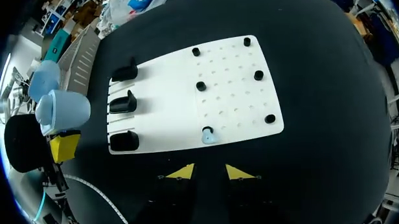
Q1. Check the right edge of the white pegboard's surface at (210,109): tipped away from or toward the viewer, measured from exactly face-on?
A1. toward the viewer

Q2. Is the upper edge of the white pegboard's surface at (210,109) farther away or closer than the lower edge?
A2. farther away

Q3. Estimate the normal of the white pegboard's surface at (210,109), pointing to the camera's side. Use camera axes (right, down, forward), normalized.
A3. x=-0.25, y=-0.18, z=-0.95

